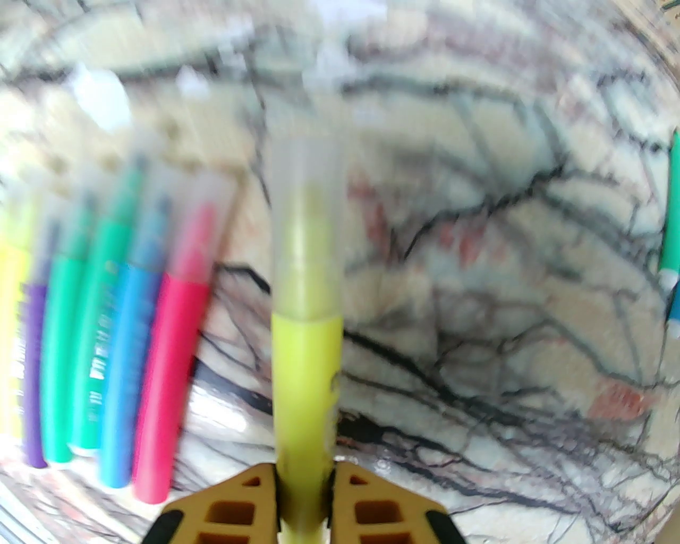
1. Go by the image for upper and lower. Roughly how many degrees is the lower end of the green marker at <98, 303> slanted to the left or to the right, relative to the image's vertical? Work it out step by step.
Ends: lower <84, 455>; upper <139, 154>
Result: left by 10 degrees
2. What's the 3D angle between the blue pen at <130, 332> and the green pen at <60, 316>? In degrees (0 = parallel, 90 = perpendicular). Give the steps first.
Ends: upper <170, 176>; lower <116, 488>
Axis, lower to upper (right, down, forward): [0.24, -0.97, 0.07]
Other ends: upper <95, 169>; lower <56, 465>
Other axis, lower to upper: [0.22, -0.97, 0.08]
Result: 1 degree
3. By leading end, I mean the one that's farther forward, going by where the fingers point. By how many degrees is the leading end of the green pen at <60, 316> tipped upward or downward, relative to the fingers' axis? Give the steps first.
Ends: upper <95, 169>; lower <56, 465>
Axis, lower to upper (right, down, forward): [0.22, -0.97, 0.08]
Fingers: [-0.08, -0.45, 0.89]
Result: up by 60 degrees
